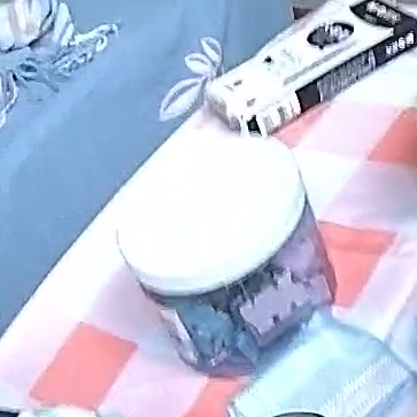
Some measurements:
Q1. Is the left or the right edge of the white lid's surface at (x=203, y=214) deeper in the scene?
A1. the left edge

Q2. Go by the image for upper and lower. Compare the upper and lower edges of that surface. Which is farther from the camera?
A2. the upper edge

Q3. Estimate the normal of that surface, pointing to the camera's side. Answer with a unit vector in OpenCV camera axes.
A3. [-0.35, -0.75, -0.56]

